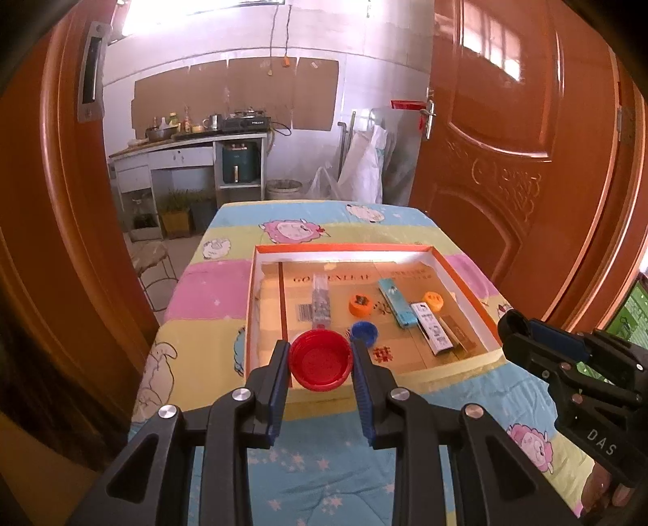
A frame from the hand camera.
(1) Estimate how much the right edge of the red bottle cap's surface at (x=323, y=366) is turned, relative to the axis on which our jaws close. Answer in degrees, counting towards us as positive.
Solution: 5
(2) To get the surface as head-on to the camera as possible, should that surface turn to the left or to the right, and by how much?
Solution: turn it right by 3°
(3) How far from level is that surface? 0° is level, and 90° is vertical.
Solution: 22°
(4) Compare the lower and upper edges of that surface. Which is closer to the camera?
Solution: lower
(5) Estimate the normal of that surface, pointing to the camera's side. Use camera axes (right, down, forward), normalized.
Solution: (-0.06, -0.57, -0.82)
